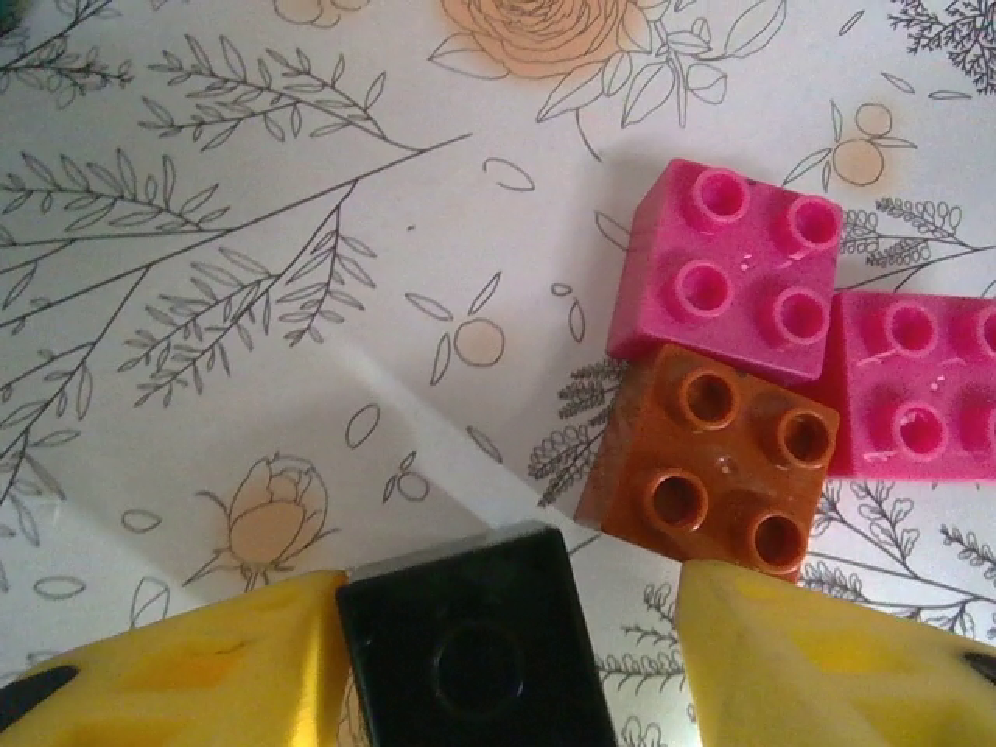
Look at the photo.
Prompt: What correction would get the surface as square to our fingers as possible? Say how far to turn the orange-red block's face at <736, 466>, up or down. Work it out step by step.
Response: Normal (right, down, forward): (0.07, -0.12, -0.99)
Fingers: (0.01, -0.43, 0.90)
Result: Turn it down by 33°

